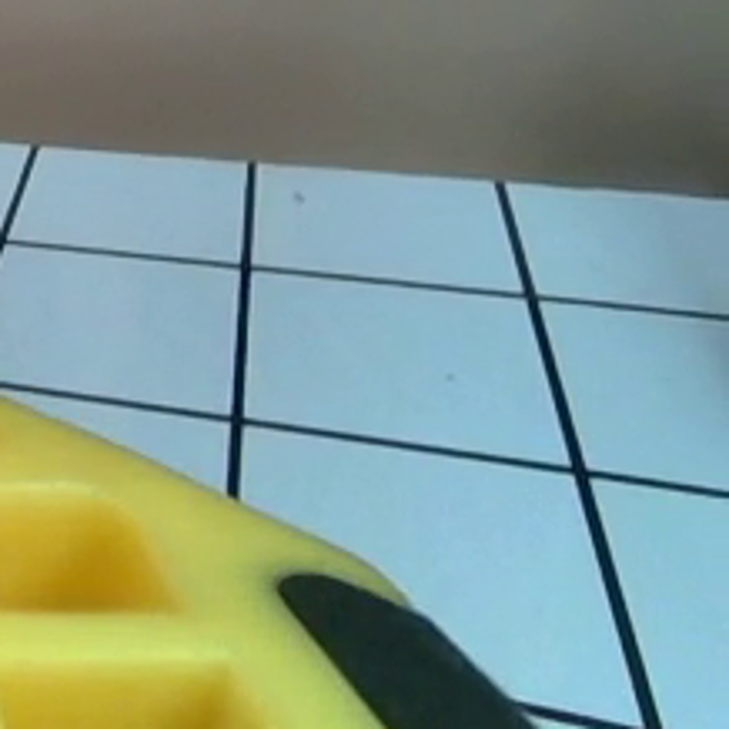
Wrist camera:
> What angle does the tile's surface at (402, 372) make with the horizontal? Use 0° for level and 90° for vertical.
0°
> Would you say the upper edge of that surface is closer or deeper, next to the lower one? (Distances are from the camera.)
deeper
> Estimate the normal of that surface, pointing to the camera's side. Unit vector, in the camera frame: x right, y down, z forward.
x=0.09, y=-0.82, z=-0.57
